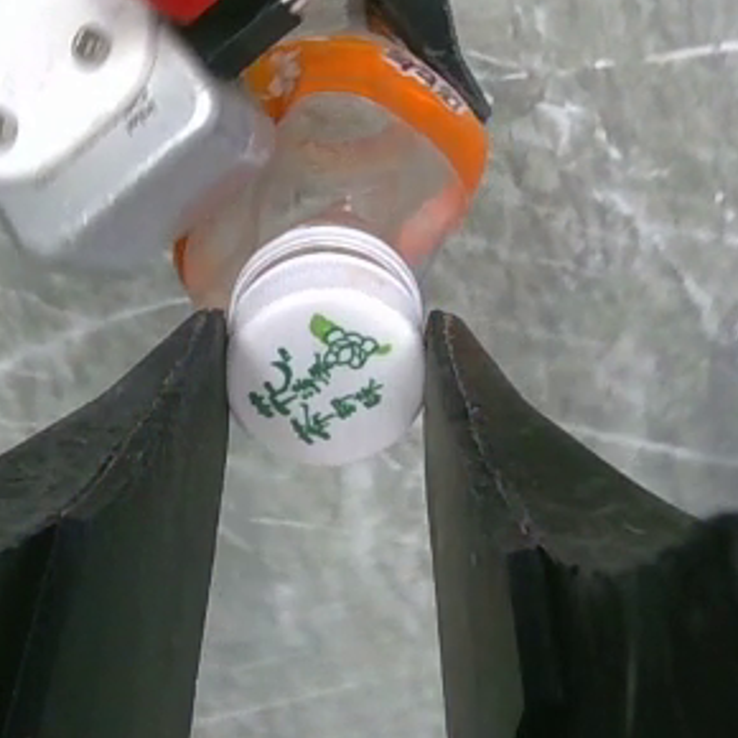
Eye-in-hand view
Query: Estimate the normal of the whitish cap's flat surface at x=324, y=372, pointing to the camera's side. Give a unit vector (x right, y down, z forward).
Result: (-0.04, 0.50, -0.86)
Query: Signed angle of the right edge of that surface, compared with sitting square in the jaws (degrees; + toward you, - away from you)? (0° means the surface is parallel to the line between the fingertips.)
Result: 2
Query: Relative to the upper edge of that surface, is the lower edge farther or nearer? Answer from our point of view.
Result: Farther.
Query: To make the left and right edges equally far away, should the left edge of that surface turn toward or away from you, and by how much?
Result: Turn it 5 degrees toward me.
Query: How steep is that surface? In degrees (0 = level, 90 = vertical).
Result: 16 degrees.
